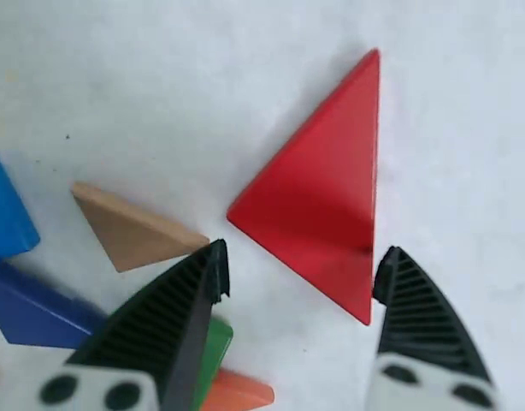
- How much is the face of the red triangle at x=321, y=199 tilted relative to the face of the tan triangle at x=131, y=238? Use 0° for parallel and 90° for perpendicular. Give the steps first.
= Normal (right, down, forward): (-0.04, 0.40, -0.91)
Other normal: (-0.11, 0.48, -0.87)
Result: 6°
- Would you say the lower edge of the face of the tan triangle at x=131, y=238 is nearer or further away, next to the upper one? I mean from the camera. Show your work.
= Normal (right, down, forward): (-0.11, 0.48, -0.87)
Result: further away
